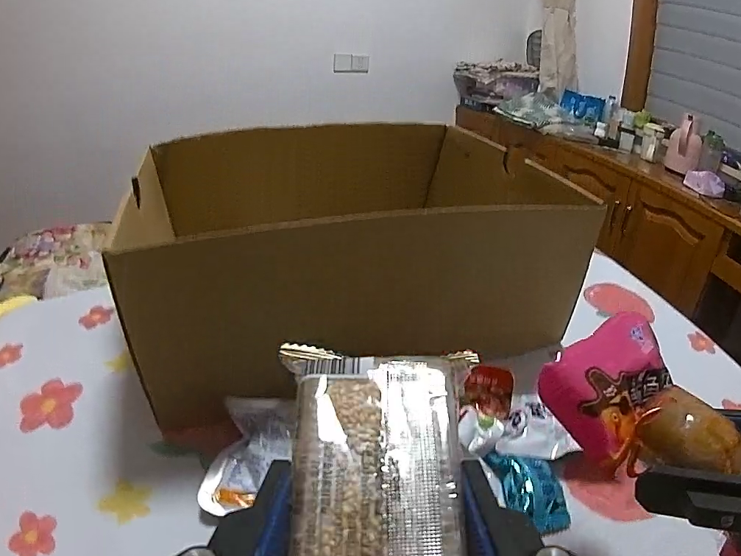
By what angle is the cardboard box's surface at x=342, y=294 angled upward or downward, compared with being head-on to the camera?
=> downward by 35 deg
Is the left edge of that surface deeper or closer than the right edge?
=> closer
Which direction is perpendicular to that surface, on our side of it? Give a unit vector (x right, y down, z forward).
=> [0.34, 0.53, -0.78]
